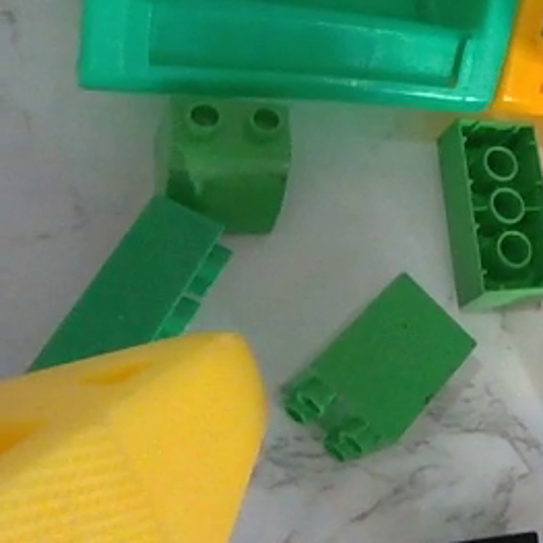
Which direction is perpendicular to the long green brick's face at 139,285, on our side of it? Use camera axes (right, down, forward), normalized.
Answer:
[0.17, -0.32, -0.93]
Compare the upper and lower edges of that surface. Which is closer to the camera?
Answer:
the lower edge
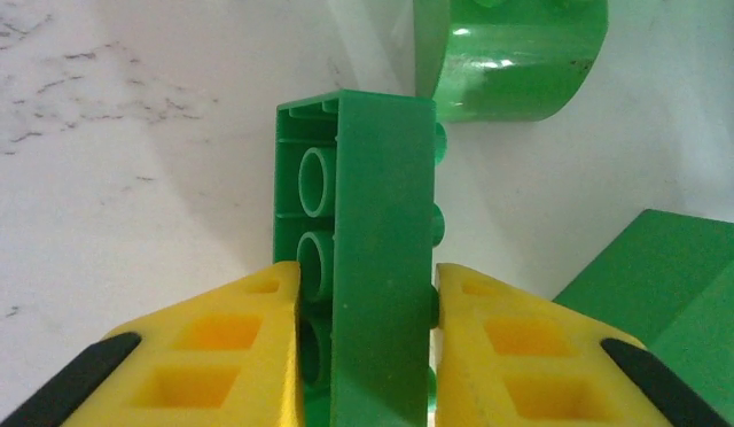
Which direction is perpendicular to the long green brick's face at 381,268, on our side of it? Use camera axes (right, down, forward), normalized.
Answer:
[0.31, 0.12, -0.94]
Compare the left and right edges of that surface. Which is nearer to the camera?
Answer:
the left edge
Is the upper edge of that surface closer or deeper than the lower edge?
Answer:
closer
